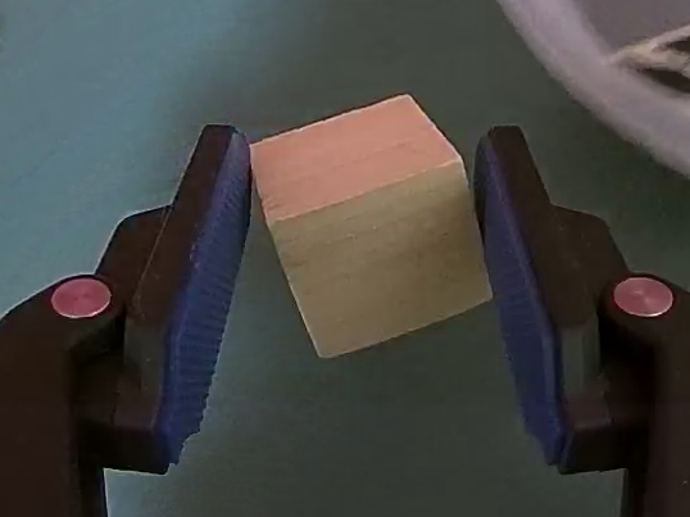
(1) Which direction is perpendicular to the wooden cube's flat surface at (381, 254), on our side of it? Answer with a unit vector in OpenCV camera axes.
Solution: [0.18, 0.60, -0.78]
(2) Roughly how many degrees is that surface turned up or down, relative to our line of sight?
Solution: Down by 37°.
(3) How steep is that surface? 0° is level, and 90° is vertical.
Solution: 63°.
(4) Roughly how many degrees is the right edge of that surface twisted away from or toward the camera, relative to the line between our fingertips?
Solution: Away by 11°.
